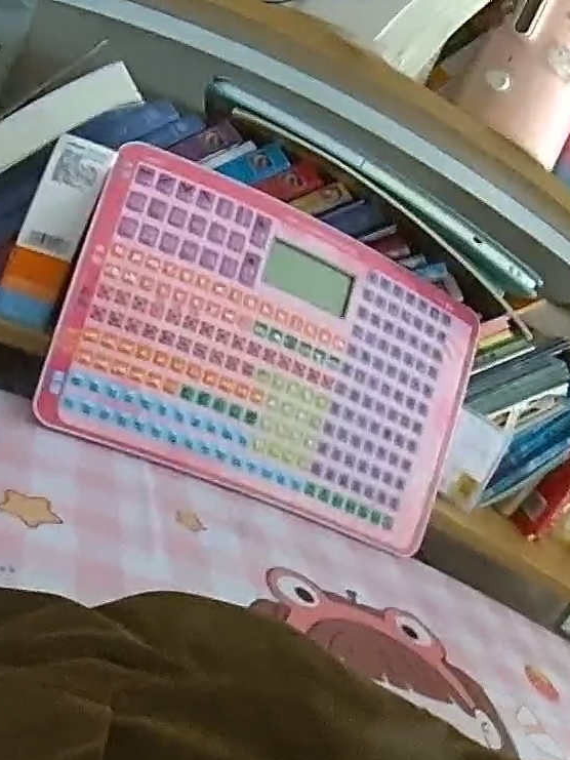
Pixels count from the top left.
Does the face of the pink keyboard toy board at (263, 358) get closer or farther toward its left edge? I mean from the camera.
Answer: closer
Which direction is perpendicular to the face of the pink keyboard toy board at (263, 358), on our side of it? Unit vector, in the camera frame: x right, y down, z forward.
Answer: x=0.45, y=-0.07, z=-0.89
